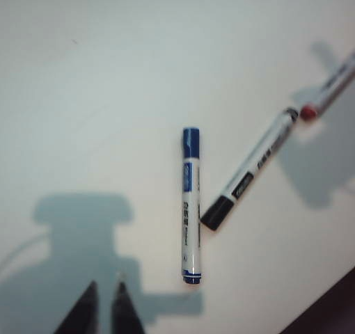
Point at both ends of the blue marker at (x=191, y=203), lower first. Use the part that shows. (x=191, y=283) and (x=191, y=128)
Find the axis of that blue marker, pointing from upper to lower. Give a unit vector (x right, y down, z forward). (-0.01, 0.97, -0.24)
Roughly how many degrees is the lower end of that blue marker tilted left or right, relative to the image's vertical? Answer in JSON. {"direction": "none", "degrees": 0}
